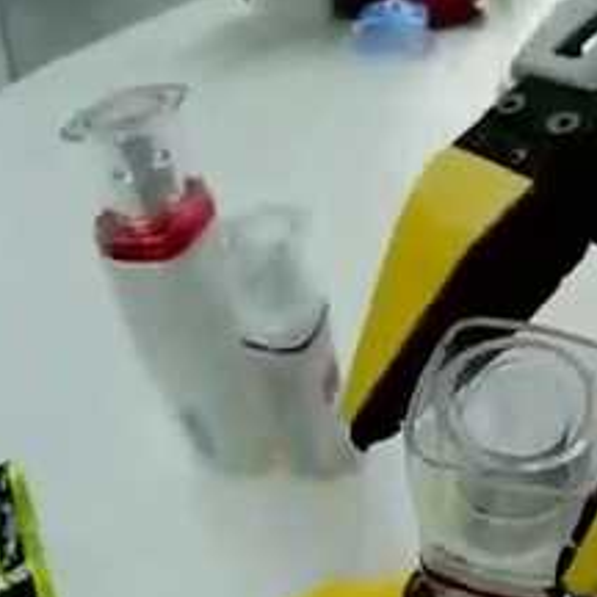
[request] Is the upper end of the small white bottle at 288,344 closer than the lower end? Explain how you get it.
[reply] Ends: upper 253,209; lower 329,476
Axis, lower to upper (right, down, forward): x=-0.20, y=-0.82, z=-0.53
Result: Yes
